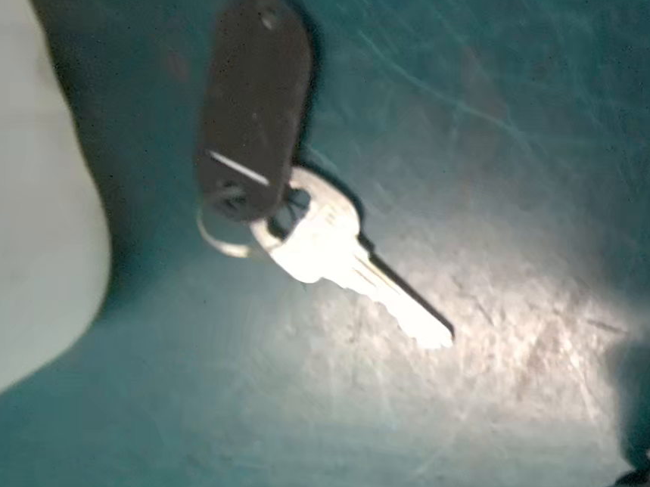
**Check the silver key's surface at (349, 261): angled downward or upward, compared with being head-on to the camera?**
Downward

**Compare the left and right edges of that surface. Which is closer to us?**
The right edge

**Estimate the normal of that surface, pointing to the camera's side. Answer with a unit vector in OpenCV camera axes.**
(-0.50, 0.28, -0.82)

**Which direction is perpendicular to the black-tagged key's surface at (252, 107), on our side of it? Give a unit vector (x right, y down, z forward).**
(-0.54, 0.24, -0.81)

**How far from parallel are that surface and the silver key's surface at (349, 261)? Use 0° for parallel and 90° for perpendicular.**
3 degrees

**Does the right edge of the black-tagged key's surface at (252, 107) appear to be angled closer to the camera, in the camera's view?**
Yes

